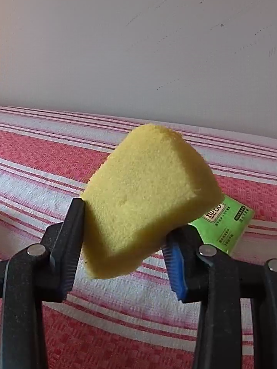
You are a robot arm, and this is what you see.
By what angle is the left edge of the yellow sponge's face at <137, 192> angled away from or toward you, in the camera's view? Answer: away by 37 degrees
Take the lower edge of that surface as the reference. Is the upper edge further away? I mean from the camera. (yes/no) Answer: yes
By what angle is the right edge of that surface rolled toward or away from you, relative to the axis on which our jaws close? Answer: toward by 40 degrees
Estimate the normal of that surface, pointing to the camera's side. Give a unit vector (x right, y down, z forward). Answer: x=-0.58, y=-0.28, z=-0.77
